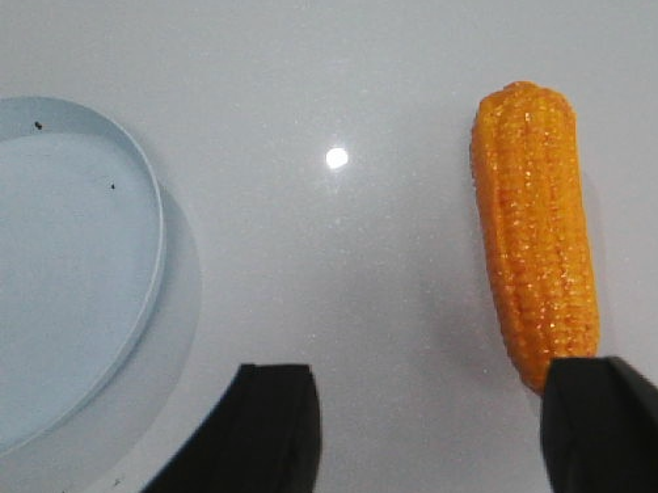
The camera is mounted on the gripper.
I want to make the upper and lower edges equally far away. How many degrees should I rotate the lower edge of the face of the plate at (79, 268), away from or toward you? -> Turn it 24 degrees away from me
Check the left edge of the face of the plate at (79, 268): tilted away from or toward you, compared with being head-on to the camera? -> Away
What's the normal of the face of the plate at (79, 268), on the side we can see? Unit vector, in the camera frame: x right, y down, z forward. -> (-0.24, -0.37, -0.90)
